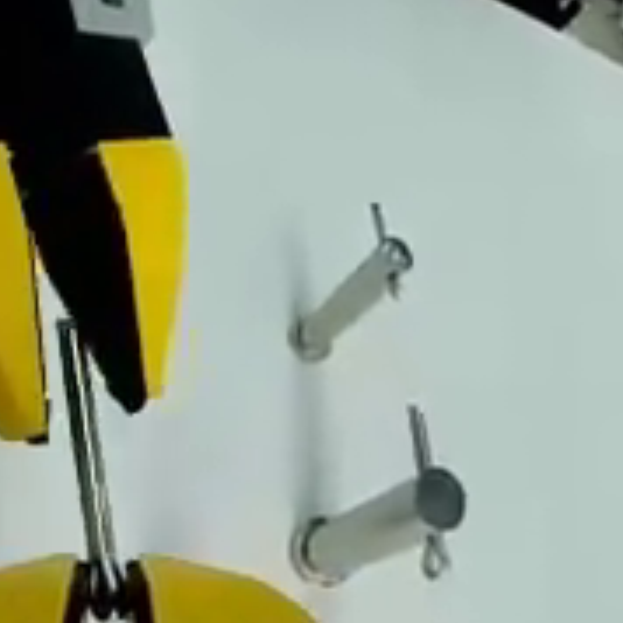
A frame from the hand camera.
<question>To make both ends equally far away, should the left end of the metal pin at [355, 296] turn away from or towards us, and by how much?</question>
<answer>turn it 43° towards us</answer>
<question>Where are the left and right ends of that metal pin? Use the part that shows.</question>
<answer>[298, 351] and [411, 240]</answer>
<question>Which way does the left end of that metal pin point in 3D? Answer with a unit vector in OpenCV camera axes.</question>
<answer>x=-0.50, y=0.49, z=0.71</answer>
